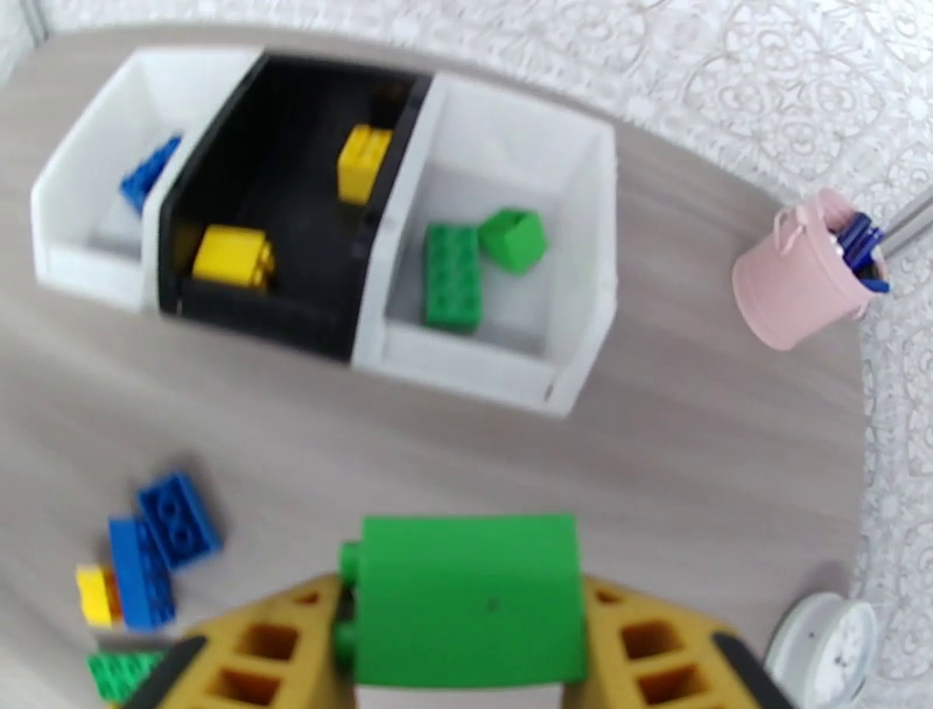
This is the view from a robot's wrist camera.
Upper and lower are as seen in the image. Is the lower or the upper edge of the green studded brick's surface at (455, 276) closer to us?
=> Lower
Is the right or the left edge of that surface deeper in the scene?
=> Right
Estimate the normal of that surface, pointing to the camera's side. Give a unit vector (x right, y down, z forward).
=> x=0.21, y=-0.29, z=-0.93
